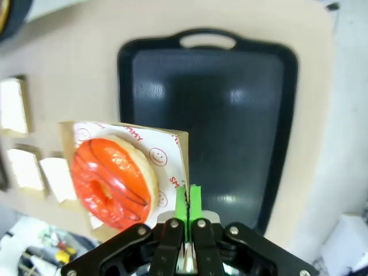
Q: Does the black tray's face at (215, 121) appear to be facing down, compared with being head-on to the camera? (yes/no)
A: Yes.
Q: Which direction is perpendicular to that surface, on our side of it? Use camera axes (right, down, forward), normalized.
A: (-0.14, 0.34, -0.93)
